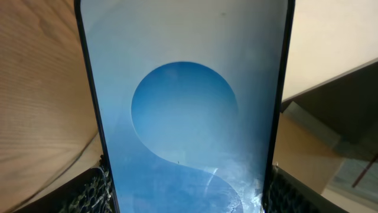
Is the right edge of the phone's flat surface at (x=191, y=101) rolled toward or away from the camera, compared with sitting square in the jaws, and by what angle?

Toward by 1 degree.

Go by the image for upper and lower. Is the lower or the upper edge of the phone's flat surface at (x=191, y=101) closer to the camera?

Upper.

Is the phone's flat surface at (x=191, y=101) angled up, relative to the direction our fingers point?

Yes.

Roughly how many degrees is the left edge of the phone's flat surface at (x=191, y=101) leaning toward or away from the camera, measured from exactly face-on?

Away by 1 degree.

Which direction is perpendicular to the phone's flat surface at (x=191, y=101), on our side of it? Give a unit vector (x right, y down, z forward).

(-0.03, 0.30, -0.95)

